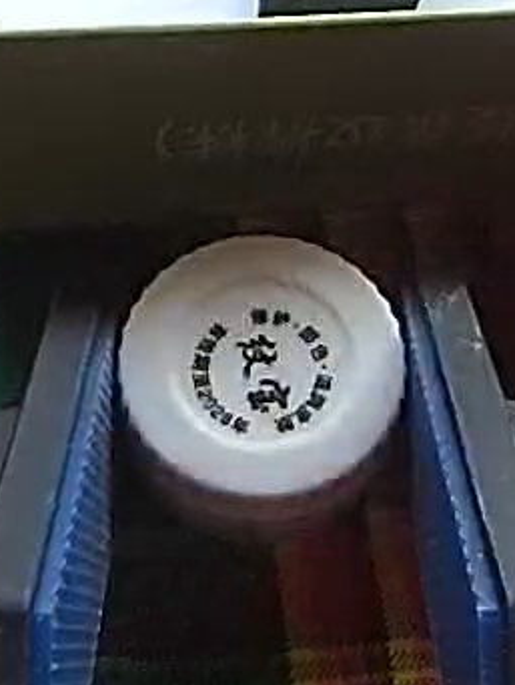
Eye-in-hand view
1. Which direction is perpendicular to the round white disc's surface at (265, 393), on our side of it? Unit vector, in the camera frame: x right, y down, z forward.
[-0.02, -0.37, -0.93]
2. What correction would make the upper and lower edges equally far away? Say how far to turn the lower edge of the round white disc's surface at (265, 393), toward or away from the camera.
Turn it 19° away from the camera
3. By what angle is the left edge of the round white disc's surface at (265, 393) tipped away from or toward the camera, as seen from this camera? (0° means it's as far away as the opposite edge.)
1° away from the camera
